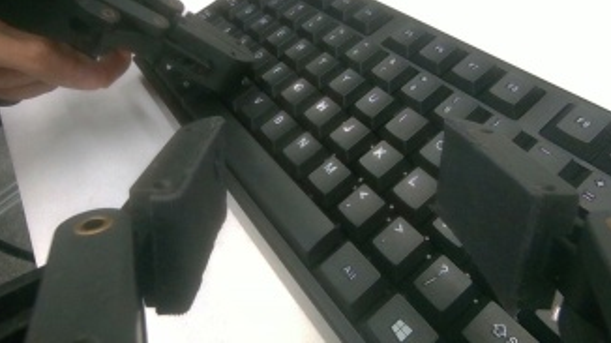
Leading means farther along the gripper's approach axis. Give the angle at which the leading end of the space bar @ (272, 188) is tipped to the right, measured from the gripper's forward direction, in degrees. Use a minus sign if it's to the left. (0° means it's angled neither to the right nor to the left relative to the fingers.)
-35
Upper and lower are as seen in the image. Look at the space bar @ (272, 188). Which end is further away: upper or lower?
the upper end
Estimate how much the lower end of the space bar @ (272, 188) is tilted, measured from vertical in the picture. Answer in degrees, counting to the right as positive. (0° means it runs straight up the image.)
40
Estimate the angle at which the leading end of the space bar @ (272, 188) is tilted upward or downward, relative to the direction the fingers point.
upward by 19°
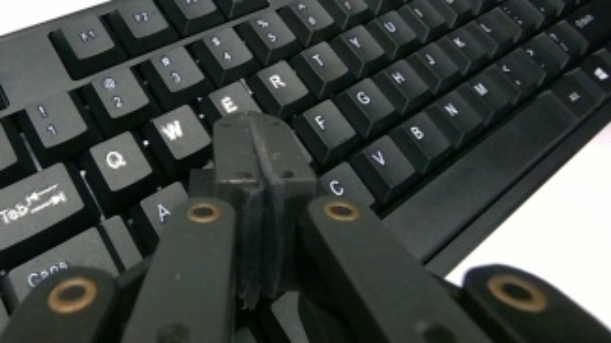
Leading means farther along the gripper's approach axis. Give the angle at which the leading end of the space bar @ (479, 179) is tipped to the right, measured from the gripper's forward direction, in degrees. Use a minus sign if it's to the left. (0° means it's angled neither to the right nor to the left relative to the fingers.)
58
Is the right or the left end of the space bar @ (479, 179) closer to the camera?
the left end
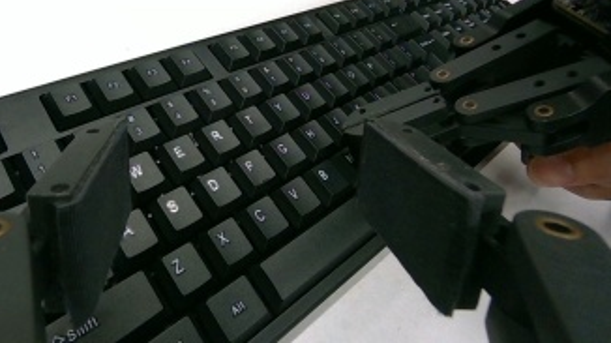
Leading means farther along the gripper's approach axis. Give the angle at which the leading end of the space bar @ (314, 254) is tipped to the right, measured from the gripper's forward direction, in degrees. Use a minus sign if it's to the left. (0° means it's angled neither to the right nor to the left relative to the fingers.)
51
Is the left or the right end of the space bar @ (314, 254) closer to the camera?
the left end
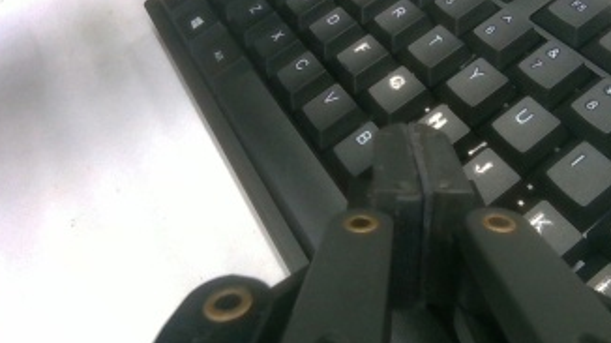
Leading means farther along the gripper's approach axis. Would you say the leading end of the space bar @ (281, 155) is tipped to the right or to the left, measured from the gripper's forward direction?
to the left
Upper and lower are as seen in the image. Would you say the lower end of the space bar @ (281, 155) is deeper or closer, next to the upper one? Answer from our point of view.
closer
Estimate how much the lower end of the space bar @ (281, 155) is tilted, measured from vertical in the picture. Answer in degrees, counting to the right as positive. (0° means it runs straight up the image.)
32
